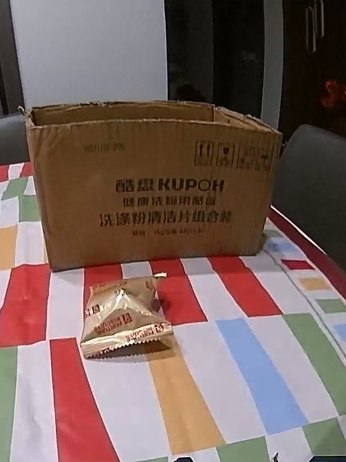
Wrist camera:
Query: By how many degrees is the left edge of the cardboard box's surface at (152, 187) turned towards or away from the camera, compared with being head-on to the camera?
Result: 17° towards
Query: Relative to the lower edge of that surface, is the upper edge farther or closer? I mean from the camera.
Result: closer
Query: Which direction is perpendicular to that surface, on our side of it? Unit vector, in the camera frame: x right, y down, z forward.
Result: [0.30, 0.50, -0.81]
